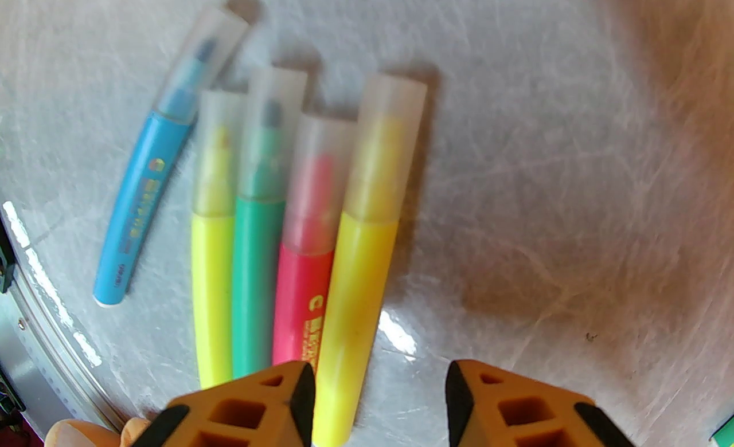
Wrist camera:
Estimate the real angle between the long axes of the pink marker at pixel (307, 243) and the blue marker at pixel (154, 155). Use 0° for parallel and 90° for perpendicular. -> 26°
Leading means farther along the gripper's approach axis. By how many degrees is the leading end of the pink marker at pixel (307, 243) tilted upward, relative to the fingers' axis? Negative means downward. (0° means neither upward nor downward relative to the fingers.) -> 70
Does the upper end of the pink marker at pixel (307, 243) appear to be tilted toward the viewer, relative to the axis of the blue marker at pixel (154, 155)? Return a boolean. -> False
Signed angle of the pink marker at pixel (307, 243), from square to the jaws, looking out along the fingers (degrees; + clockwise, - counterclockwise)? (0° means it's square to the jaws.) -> 11
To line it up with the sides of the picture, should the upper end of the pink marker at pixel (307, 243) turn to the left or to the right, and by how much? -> Turn it 8° left
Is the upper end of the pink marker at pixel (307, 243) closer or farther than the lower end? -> Closer
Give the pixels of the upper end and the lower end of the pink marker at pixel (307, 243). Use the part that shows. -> (326, 117) and (293, 367)
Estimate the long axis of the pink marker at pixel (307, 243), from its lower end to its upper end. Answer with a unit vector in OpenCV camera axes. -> x=0.17, y=-0.95, z=-0.25
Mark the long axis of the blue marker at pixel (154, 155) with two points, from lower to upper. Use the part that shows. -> (106, 307) and (228, 11)
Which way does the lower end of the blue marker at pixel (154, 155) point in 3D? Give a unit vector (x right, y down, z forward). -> x=-0.56, y=0.76, z=0.34
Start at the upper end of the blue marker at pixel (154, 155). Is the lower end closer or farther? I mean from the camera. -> Farther
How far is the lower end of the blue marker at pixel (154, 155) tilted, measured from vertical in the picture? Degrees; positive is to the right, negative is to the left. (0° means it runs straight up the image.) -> -22
